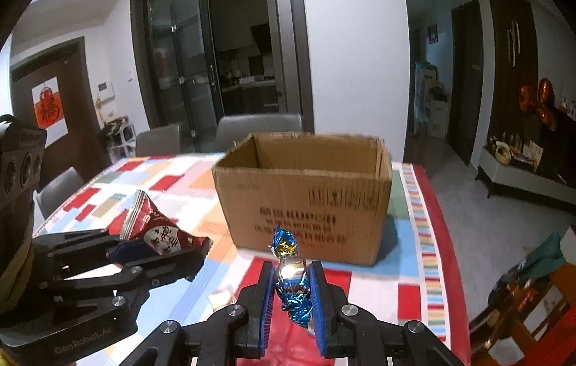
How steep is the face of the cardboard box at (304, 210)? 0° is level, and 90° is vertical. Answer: 90°.
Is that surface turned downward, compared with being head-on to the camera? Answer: Yep.
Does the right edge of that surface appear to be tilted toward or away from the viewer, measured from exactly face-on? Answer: Toward.
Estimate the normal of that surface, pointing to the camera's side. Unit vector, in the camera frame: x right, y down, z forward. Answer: (-0.29, 0.51, -0.81)
